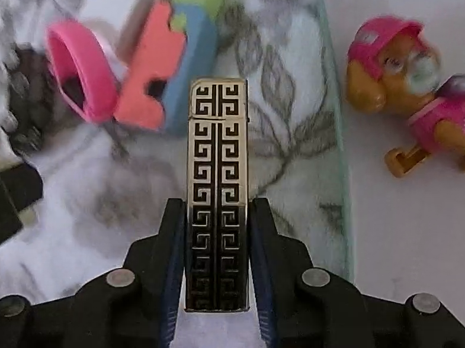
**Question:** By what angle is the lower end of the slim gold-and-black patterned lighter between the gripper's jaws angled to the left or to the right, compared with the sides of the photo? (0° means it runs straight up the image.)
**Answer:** 0°

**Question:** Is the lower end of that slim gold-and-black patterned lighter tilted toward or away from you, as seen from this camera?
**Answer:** toward

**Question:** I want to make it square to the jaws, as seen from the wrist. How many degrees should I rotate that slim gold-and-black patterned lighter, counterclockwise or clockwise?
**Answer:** 0°

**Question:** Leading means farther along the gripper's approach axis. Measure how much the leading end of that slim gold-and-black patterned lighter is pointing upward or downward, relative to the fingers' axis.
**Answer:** 55° up

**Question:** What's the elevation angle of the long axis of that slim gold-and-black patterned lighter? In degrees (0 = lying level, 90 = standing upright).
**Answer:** 2°

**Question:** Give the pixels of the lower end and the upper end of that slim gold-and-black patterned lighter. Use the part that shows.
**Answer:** 216,313 and 217,77

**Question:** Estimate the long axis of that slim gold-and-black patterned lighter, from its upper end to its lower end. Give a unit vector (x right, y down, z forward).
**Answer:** x=0.01, y=0.98, z=-0.19

